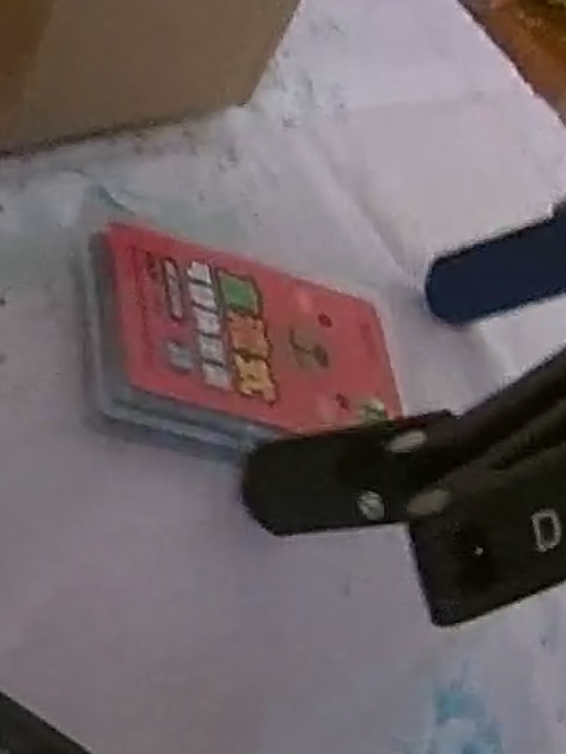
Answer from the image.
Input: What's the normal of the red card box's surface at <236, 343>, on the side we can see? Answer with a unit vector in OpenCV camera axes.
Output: x=0.55, y=-0.55, z=-0.63
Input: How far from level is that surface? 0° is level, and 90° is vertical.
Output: 2 degrees
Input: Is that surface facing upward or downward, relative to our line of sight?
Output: up
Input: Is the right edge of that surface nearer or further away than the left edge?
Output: further away
